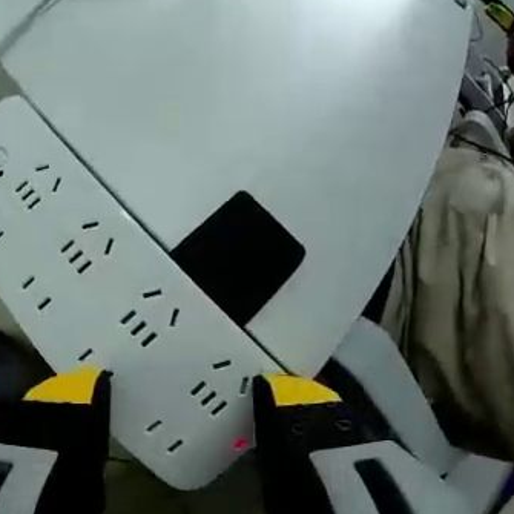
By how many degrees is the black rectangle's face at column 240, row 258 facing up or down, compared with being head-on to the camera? up by 16°
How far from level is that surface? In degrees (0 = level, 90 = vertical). 1°
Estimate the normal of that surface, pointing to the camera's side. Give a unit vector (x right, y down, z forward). (0.31, -0.27, -0.91)
